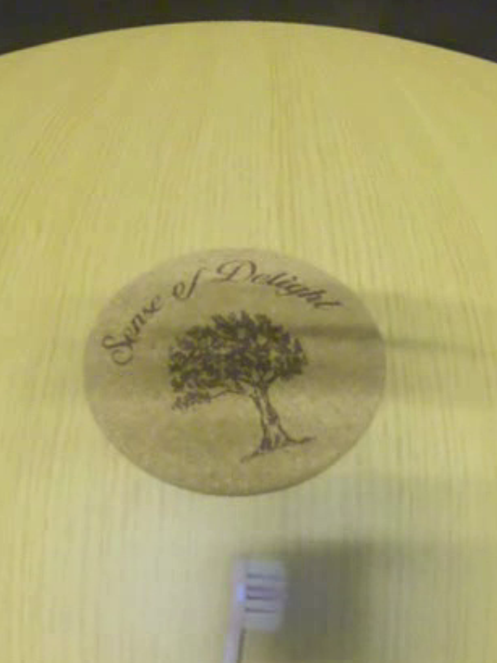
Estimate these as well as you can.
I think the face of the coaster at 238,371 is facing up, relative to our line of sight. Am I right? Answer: yes
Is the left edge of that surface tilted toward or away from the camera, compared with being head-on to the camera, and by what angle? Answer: 2 deg away
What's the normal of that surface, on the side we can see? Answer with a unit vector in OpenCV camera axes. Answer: [-0.01, -0.51, -0.86]
